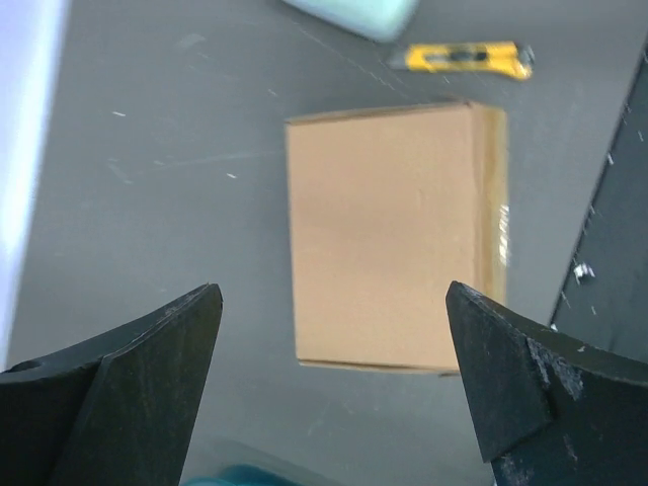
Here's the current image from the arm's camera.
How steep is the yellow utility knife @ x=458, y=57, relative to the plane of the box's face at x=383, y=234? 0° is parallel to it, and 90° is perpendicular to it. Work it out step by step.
Ends: left x=388, y=58; right x=535, y=57
Axis, right to left (right, down, forward): x=-0.96, y=-0.09, z=0.25
Other normal: x=-0.29, y=0.07, z=-0.95
Result: 2 degrees

